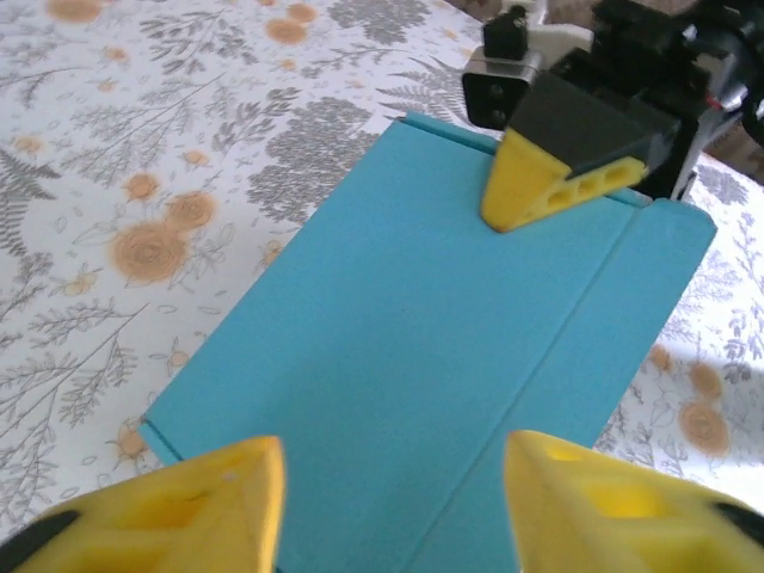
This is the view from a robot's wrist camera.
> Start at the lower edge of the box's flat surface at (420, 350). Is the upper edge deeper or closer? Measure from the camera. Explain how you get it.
Normal (right, down, forward): x=-0.21, y=-0.48, z=-0.85
Result: deeper
